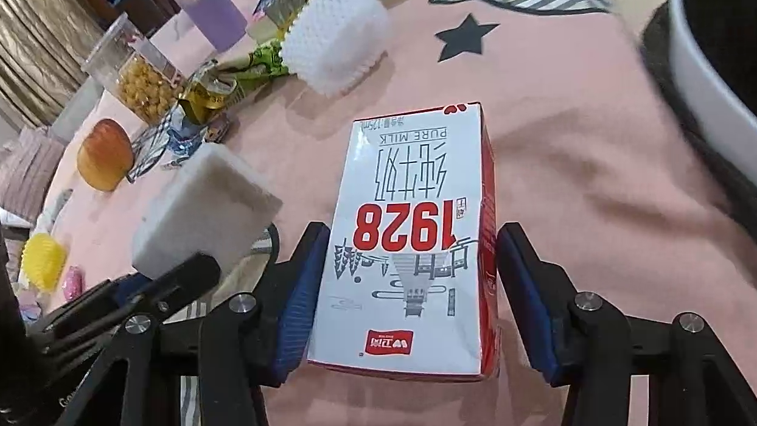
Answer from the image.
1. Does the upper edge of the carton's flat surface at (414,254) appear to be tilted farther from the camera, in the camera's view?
Yes
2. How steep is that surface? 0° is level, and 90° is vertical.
7 deg
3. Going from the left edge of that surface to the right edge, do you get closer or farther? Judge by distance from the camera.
Closer
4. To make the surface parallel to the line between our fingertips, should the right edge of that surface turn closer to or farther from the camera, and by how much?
Turn it 19 deg farther from the camera
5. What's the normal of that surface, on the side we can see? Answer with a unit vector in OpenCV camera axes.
(-0.39, -0.43, -0.82)
